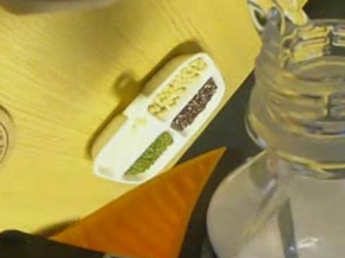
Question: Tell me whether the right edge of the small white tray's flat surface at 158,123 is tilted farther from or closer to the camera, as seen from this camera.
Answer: farther

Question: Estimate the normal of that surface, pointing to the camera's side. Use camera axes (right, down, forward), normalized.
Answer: [0.73, 0.53, -0.44]

